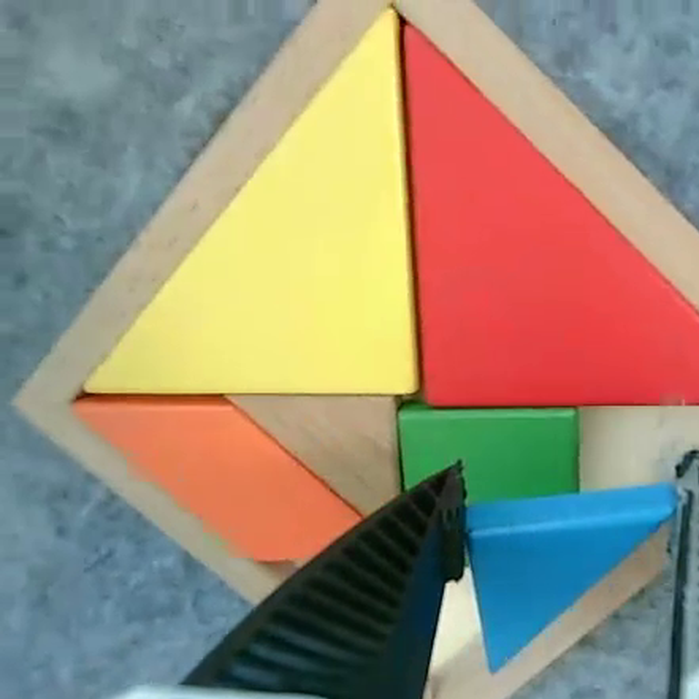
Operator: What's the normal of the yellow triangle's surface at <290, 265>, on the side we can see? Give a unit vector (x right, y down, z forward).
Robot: (-0.29, 0.21, -0.93)
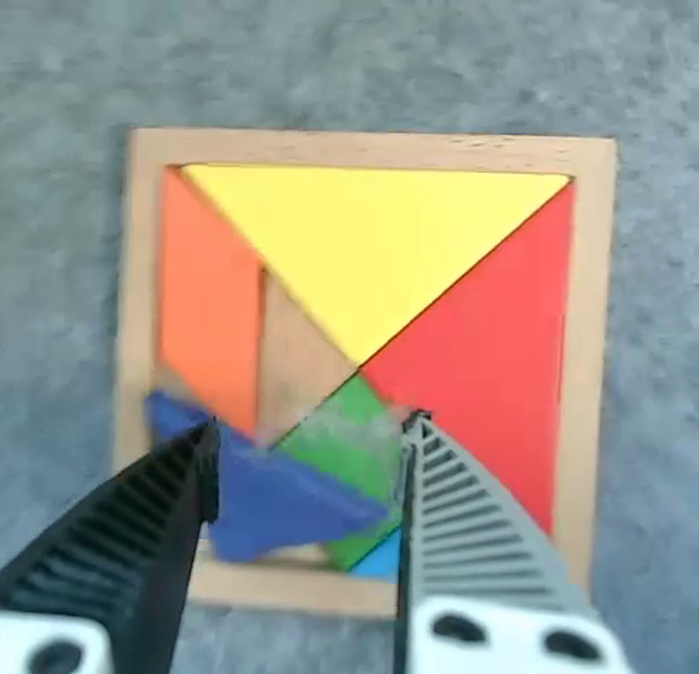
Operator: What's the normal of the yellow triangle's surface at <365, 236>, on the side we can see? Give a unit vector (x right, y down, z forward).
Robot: (0.04, -0.05, -1.00)
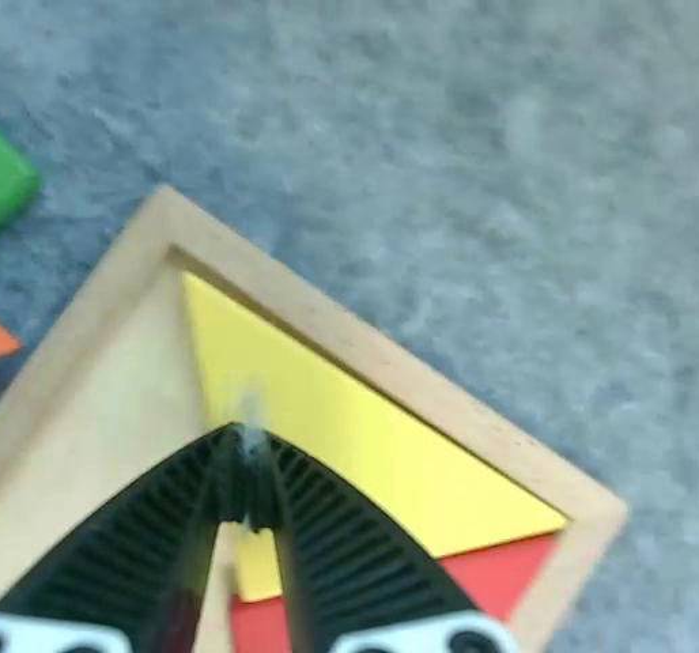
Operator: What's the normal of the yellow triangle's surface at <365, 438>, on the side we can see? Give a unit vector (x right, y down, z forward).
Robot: (0.12, -0.03, -0.99)
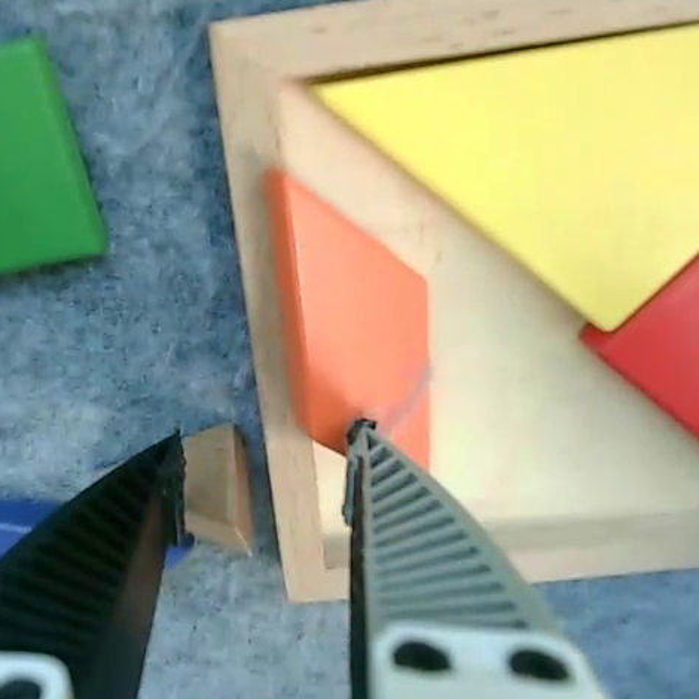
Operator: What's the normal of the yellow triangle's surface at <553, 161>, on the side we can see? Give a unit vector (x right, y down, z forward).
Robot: (0.13, 0.44, -0.89)
